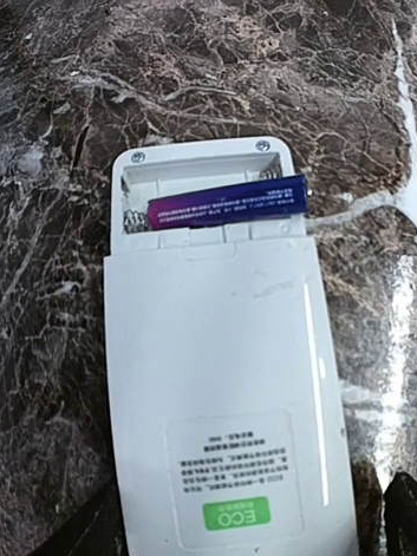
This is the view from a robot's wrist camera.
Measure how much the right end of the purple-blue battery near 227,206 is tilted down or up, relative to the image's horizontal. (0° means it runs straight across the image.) 9 deg up
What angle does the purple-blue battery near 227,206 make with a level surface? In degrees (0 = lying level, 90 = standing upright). 11 deg
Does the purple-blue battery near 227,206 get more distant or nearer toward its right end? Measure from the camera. nearer
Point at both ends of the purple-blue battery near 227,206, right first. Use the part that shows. 307,194 and 147,219
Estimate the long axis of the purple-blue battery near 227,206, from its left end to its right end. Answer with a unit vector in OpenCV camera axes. (0.97, -0.13, -0.21)
